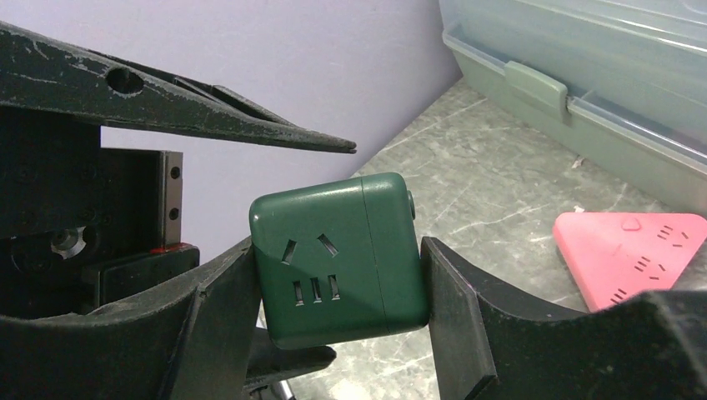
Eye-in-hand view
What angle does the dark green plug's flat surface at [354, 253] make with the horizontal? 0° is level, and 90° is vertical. 37 degrees
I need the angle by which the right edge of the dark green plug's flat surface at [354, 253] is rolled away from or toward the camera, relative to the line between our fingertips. 5 degrees toward
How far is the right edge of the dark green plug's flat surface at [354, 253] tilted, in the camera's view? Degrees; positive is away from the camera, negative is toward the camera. -7
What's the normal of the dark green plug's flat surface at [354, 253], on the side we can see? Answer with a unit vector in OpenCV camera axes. (-0.12, -0.06, -0.99)
